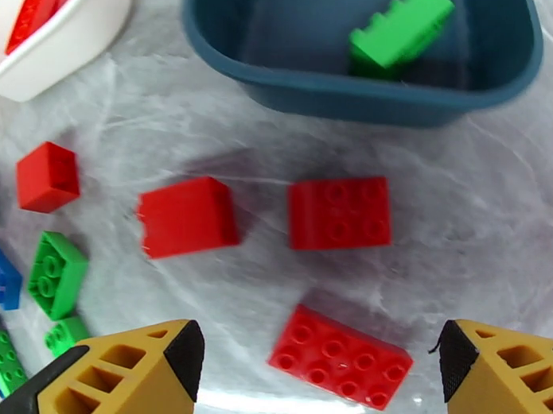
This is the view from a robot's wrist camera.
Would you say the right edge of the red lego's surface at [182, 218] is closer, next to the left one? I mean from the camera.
Yes.
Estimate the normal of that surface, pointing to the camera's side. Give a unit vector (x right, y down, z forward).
(-0.15, -0.06, -0.99)
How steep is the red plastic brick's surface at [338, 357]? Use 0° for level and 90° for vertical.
3°.
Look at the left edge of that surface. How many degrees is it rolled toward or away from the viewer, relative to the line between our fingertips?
Away from the viewer by 2°.
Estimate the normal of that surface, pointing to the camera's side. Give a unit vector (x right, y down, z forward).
(-0.15, -0.13, -0.98)
